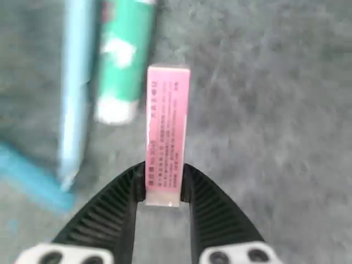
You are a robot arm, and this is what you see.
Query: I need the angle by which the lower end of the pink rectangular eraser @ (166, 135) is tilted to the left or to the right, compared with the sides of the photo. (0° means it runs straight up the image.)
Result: 3 degrees to the left.
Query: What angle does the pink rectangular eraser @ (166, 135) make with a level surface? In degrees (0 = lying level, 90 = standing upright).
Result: 1 degree.
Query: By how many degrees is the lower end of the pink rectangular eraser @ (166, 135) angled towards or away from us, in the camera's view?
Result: 26 degrees away from us.
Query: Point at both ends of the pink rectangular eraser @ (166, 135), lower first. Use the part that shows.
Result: (162, 206) and (169, 65)
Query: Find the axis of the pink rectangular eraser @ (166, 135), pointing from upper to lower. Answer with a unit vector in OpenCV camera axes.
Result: x=-0.06, y=0.92, z=0.39
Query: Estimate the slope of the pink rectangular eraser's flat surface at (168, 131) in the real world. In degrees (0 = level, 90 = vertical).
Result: 4 degrees.
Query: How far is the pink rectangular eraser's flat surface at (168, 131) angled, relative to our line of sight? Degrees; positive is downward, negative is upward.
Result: 23
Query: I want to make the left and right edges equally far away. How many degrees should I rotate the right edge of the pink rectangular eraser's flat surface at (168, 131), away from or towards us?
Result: Turn it 7 degrees away from us.
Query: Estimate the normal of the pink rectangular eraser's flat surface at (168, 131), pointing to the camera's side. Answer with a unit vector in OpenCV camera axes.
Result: x=-0.09, y=0.38, z=-0.92
